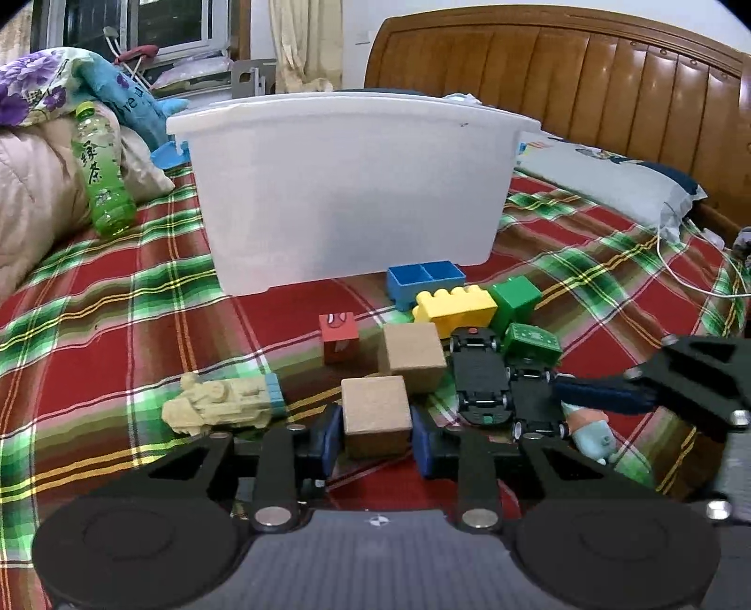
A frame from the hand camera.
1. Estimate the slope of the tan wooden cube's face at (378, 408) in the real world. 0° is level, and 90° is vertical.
4°
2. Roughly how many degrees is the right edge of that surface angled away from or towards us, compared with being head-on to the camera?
Away by 2°
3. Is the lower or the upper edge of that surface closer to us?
Lower
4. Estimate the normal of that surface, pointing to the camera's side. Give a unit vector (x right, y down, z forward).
(0.02, -0.77, -0.64)
